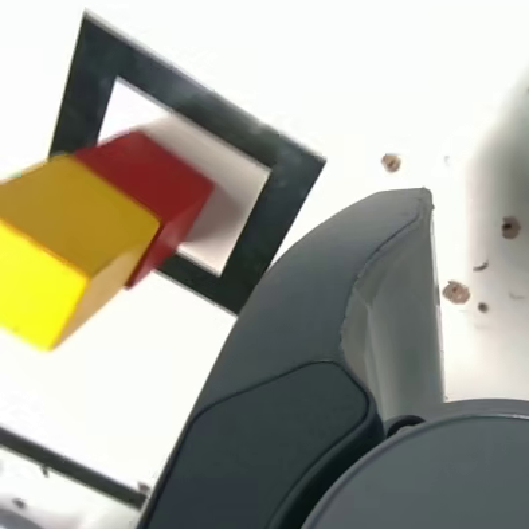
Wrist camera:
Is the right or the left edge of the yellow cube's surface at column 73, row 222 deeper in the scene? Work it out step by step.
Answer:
Normal (right, down, forward): x=0.48, y=-0.62, z=-0.62
Result: The right edge.
